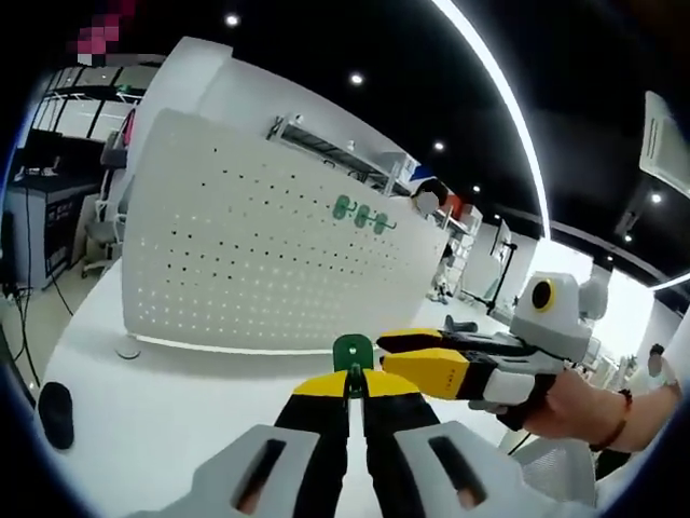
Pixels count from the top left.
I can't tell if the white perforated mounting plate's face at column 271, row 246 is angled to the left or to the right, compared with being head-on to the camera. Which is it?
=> right
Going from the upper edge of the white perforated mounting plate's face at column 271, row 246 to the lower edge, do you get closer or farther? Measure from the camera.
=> farther
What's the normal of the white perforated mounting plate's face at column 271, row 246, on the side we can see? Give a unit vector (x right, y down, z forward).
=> [0.52, 0.32, -0.79]
